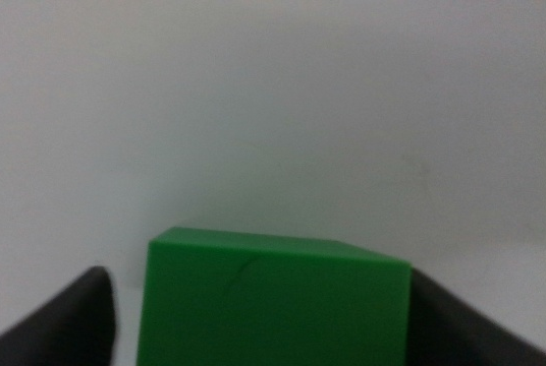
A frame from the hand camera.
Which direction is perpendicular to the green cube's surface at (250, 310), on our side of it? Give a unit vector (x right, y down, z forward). x=0.15, y=-0.02, z=-0.99
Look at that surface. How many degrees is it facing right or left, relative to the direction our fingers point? 3° right
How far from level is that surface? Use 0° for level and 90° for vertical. 1°
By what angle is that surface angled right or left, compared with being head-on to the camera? 6° right
